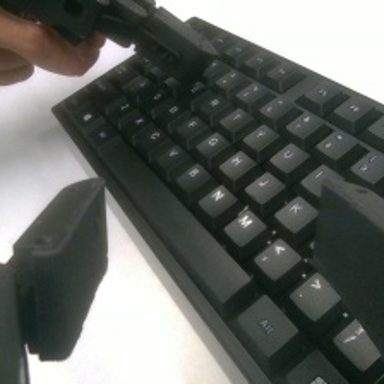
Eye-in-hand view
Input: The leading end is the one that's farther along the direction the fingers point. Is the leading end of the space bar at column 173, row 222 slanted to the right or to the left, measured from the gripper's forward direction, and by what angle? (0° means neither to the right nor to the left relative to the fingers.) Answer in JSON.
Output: {"direction": "left", "degrees": 33}
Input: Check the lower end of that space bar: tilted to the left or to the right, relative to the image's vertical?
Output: Right
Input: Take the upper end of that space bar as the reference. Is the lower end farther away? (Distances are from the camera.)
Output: No
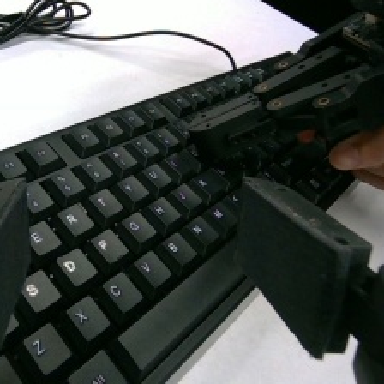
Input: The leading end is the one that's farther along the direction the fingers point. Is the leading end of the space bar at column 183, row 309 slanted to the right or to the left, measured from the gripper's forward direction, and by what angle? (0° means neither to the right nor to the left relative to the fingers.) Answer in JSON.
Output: {"direction": "right", "degrees": 47}
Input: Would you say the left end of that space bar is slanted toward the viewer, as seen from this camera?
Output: Yes
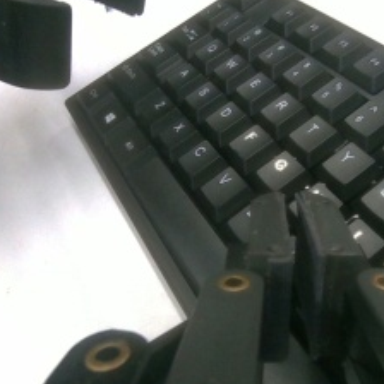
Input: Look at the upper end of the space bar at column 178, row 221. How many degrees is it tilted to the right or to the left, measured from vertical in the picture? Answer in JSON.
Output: {"direction": "left", "degrees": 32}
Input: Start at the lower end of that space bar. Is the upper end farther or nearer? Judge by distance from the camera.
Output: Farther
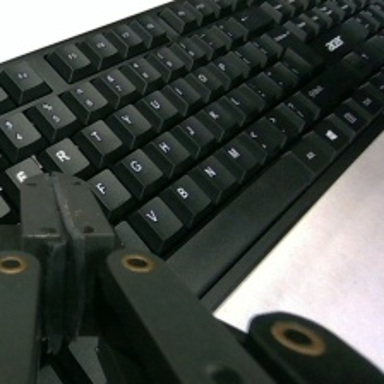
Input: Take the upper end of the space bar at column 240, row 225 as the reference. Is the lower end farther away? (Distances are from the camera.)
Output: No
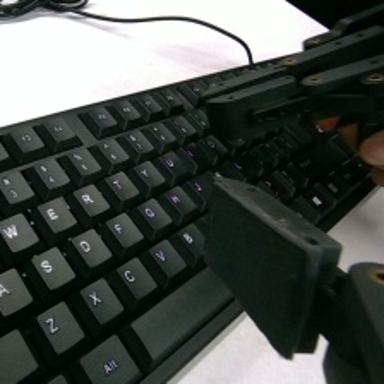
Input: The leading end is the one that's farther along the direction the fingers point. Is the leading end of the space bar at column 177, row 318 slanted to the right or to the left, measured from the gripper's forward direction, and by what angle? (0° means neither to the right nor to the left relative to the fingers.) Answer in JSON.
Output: {"direction": "right", "degrees": 52}
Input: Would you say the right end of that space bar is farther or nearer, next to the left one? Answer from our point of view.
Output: Farther
